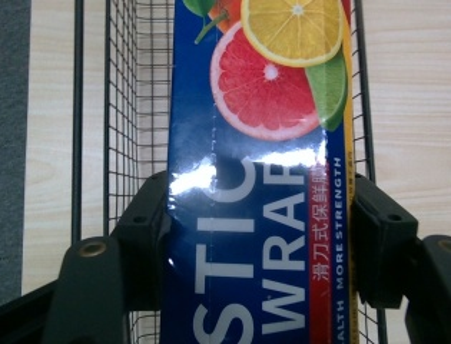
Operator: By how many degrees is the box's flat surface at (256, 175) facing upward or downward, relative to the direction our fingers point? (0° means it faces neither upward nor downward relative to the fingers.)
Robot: 26° upward
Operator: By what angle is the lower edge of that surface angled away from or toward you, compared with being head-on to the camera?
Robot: 6° toward me
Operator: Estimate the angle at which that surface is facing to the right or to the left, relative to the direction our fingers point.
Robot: 2° to the left
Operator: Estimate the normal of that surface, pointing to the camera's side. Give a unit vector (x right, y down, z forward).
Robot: (-0.03, -0.12, -0.99)
